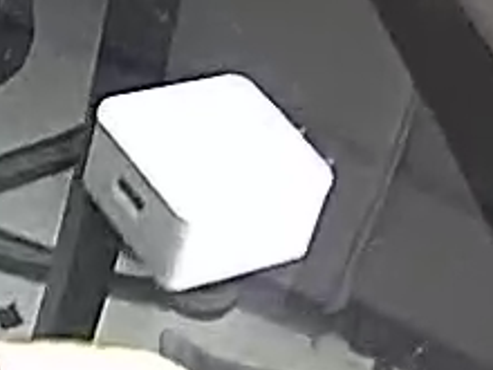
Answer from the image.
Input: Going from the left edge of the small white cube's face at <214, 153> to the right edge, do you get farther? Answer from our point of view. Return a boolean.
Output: true
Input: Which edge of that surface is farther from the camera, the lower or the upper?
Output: the upper edge
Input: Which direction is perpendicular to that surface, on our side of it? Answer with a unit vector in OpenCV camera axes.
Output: x=0.31, y=-0.73, z=-0.60
